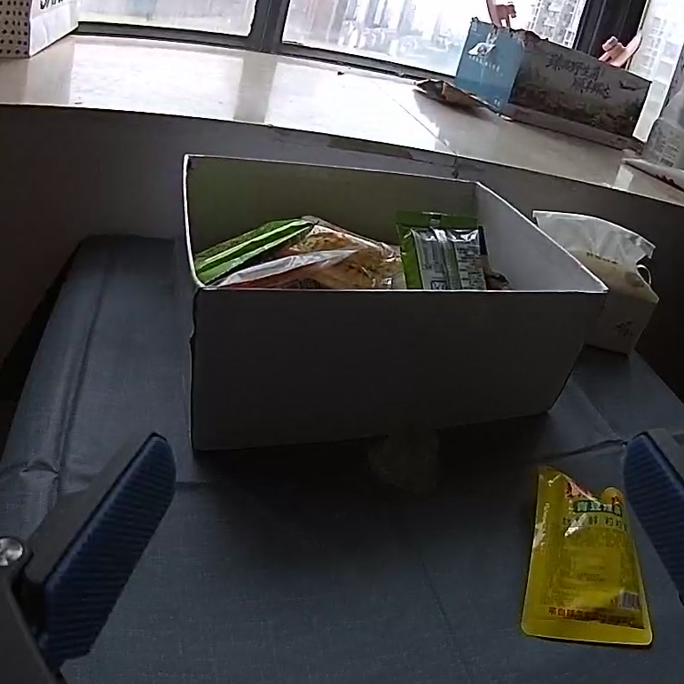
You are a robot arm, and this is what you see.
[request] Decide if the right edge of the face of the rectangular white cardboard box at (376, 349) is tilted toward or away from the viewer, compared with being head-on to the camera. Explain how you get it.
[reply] Normal (right, down, forward): x=0.29, y=0.59, z=-0.75
Result: Away from the viewer.
